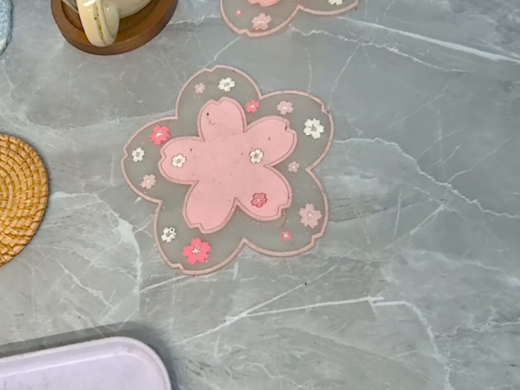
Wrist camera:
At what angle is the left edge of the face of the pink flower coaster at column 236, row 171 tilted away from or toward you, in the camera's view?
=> 5° away
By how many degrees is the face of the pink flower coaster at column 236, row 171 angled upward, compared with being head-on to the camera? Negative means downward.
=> 26
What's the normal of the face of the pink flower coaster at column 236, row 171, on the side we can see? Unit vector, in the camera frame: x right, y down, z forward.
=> x=-0.03, y=-0.39, z=-0.92
